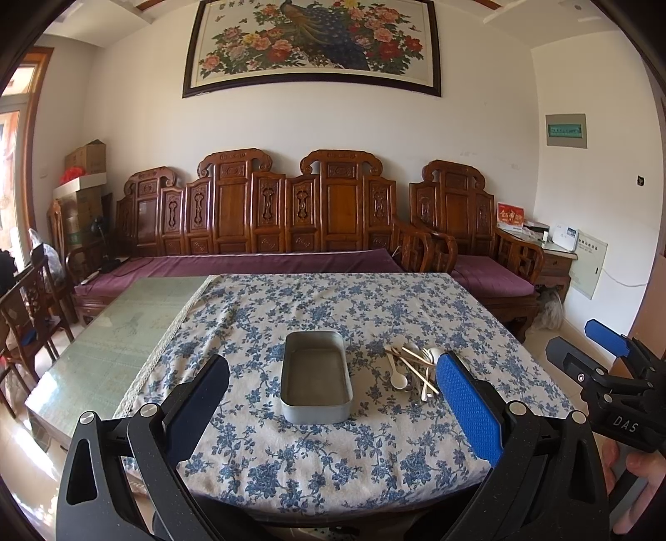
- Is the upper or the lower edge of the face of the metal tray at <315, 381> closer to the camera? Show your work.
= Normal (right, down, forward): (0.03, -0.92, -0.39)
Result: the lower edge
